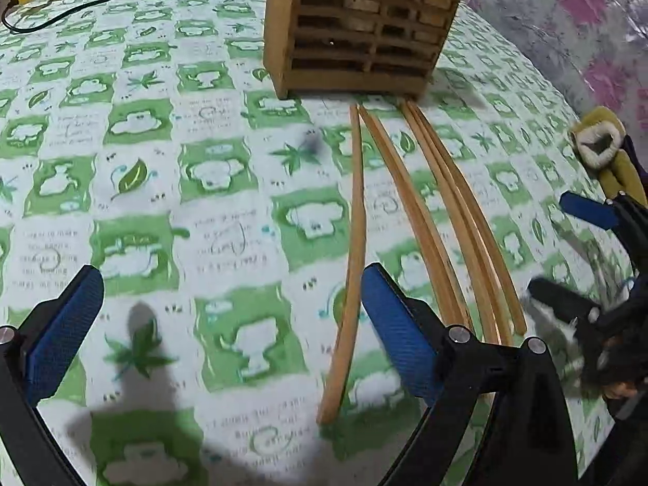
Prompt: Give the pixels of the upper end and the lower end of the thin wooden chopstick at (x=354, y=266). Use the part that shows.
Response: (x=356, y=104) and (x=330, y=425)

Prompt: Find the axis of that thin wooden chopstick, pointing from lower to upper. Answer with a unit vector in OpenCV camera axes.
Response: x=0.10, y=-0.85, z=0.52

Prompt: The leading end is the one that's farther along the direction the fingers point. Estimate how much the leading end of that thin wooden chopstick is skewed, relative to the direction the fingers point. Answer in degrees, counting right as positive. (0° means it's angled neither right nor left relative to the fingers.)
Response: 18

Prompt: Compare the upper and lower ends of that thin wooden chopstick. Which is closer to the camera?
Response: The lower end.

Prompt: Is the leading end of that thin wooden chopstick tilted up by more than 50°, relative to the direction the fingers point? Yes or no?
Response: No.

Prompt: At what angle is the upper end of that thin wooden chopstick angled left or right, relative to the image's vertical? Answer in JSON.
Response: {"direction": "right", "degrees": 5}

